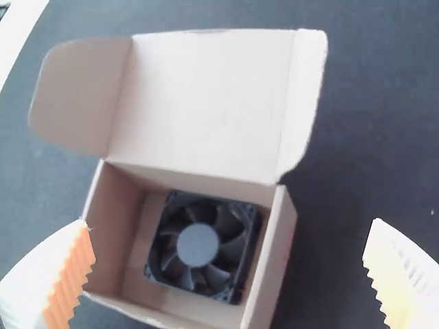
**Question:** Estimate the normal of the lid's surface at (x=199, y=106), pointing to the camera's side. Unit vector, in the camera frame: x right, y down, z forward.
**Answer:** (-0.37, -0.12, -0.92)

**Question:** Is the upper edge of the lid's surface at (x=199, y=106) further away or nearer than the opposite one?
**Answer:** Further away

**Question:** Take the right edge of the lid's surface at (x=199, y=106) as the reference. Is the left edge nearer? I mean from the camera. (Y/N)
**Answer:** N

